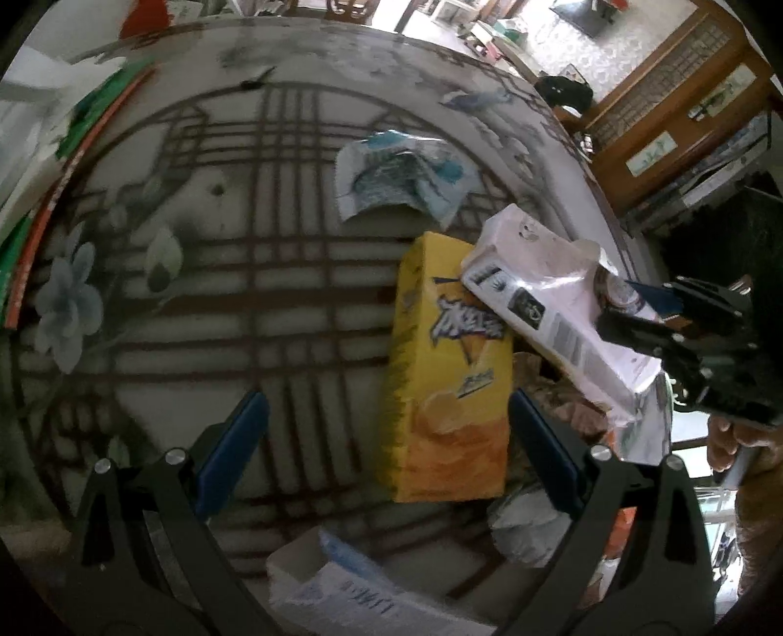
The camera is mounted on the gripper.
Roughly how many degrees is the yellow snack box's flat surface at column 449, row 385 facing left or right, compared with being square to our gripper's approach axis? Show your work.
Normal (right, down, forward): x=0.28, y=-0.27, z=-0.92
Fingers: x=-0.02, y=-0.30, z=0.95
Result: 18 degrees right.

